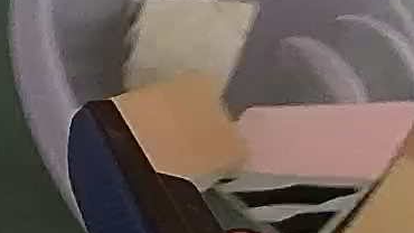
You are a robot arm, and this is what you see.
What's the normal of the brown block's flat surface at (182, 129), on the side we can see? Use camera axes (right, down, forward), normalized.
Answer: (0.21, -0.53, -0.82)
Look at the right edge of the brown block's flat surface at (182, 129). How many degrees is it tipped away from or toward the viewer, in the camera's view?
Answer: 12 deg away
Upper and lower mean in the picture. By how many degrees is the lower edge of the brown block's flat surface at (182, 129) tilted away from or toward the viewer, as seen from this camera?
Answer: 32 deg toward
